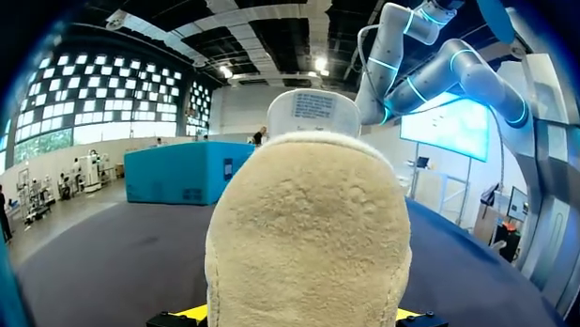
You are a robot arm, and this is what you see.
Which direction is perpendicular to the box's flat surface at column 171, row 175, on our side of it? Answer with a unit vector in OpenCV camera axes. (-0.11, 0.06, -0.99)
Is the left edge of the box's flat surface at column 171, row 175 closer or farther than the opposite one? Farther.
